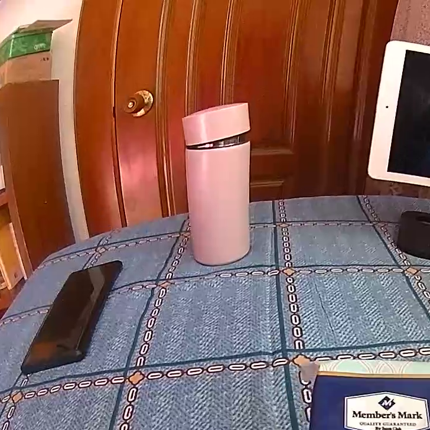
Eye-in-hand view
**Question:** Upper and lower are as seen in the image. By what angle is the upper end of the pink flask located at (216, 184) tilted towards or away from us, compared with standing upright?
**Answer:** towards by 1°

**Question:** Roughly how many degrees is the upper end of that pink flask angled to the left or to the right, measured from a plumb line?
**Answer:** right by 1°

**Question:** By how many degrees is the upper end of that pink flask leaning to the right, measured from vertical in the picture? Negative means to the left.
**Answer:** -2

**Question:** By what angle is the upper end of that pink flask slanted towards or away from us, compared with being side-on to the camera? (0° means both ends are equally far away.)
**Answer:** towards by 16°

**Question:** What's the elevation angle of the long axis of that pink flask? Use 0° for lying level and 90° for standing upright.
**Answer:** 88°

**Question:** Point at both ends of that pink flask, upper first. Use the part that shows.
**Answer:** (217, 104) and (221, 265)

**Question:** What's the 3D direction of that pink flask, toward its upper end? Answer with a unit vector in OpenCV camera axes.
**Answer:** [-0.10, -0.93, -0.35]

